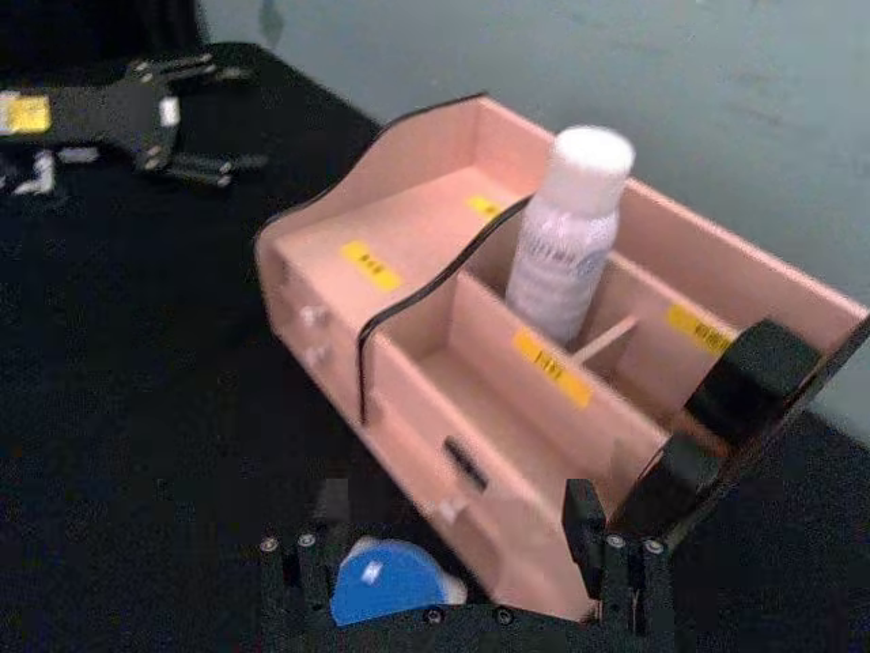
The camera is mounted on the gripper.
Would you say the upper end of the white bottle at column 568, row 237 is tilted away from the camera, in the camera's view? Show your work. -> Ends: upper column 602, row 128; lower column 536, row 337
Axis, lower to upper (right, down, forward): (0.11, -0.75, -0.65)
Result: No.
